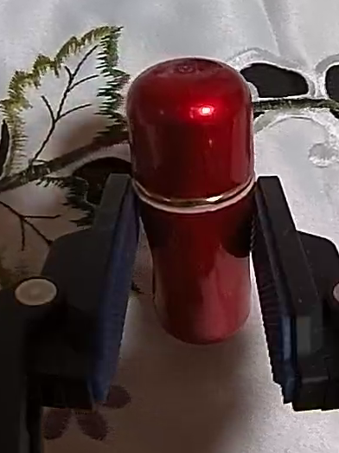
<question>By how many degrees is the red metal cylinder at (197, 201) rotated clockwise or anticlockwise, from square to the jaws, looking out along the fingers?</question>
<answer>5° anticlockwise</answer>
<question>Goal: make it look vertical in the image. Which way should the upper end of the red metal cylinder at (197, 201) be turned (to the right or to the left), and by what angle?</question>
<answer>turn it 5° right</answer>
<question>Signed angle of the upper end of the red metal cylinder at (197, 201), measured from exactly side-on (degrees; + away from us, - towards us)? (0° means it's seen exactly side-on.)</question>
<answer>-35</answer>
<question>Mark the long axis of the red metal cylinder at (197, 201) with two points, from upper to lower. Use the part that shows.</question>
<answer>(185, 57) and (209, 344)</answer>
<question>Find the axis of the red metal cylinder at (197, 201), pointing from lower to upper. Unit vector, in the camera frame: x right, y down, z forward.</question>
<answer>x=-0.09, y=-0.82, z=-0.57</answer>
